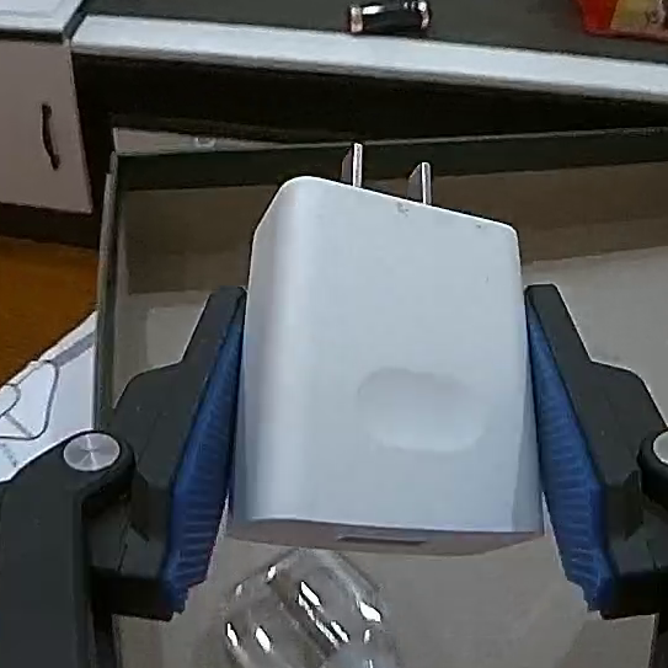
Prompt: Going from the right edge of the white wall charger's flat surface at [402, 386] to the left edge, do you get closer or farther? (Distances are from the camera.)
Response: closer

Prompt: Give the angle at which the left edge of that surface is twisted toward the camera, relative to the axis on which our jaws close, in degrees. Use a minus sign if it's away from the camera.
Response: 20

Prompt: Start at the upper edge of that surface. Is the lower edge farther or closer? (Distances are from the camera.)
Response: closer

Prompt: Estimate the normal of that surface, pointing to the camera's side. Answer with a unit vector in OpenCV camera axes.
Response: x=0.31, y=-0.30, z=-0.90

